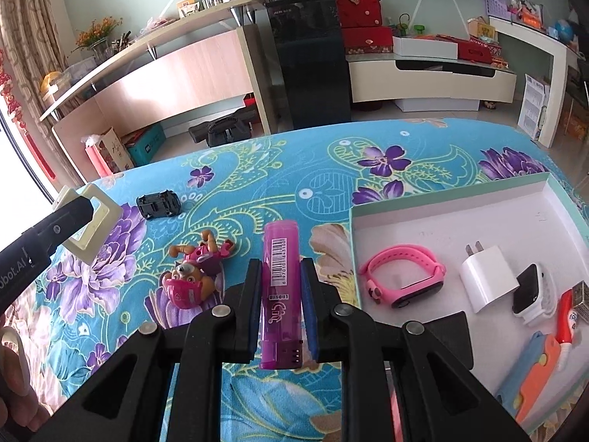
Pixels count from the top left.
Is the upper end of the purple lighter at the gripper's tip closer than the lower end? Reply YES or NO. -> NO
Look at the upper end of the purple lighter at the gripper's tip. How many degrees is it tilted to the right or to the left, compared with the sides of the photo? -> 0 deg.
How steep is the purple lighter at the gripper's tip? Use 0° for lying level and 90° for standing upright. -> 8 deg.
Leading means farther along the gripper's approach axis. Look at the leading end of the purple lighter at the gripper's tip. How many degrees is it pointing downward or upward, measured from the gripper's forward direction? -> 39 deg upward.
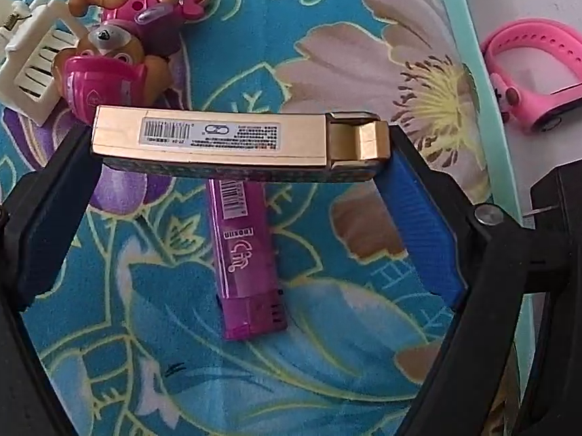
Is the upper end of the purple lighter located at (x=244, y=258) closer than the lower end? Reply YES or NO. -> NO
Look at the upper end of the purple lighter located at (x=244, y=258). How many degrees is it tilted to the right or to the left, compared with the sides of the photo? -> 7 deg to the left.
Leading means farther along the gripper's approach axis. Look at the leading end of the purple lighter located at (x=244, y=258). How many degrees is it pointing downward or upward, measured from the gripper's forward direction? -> 34 deg upward.
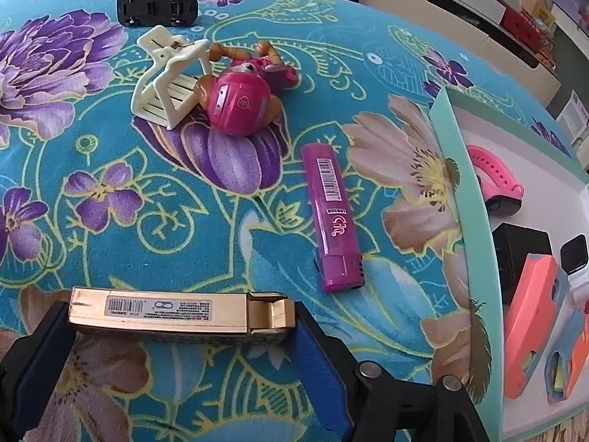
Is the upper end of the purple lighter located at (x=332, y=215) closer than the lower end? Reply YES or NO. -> NO
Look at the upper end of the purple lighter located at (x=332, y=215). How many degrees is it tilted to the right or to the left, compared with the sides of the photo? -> 12 deg to the left.
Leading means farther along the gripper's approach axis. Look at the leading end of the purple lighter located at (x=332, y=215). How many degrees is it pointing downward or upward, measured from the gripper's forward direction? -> 46 deg upward.
